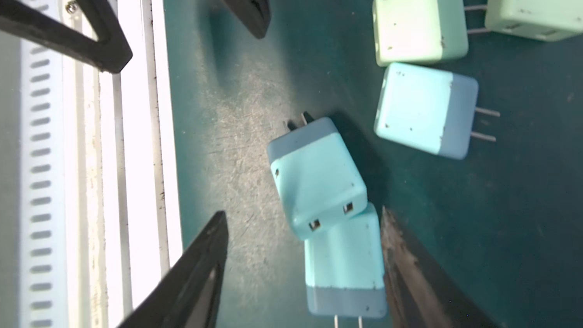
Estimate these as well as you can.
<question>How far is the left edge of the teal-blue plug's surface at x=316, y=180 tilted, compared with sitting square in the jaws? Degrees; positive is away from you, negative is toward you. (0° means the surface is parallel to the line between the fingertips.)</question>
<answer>12</answer>
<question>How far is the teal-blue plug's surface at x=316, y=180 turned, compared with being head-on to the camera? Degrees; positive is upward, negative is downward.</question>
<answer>15</answer>
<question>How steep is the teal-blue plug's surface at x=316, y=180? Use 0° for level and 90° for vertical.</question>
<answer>26°</answer>
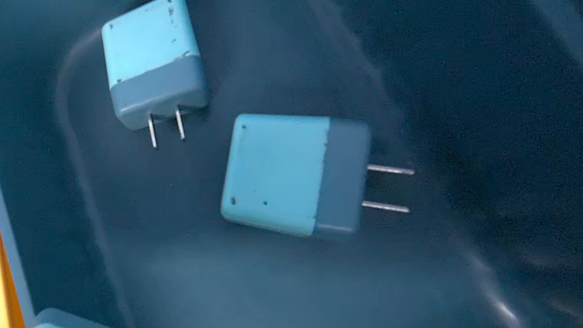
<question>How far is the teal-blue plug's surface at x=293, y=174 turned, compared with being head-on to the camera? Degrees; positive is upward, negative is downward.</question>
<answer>11</answer>
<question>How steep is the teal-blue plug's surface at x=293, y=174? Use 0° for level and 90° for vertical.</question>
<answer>0°</answer>
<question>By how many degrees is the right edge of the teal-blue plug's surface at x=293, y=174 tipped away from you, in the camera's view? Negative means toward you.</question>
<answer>6</answer>
